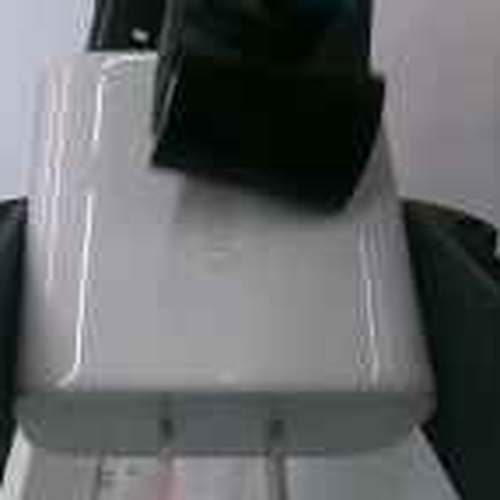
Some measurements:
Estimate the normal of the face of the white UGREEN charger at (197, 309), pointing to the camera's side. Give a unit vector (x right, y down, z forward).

(0.15, -0.42, -0.89)

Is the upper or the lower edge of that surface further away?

upper

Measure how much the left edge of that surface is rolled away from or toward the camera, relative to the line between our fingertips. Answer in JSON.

{"direction": "toward", "degrees": 1}

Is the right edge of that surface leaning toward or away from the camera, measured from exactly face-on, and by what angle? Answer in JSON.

{"direction": "away", "degrees": 6}

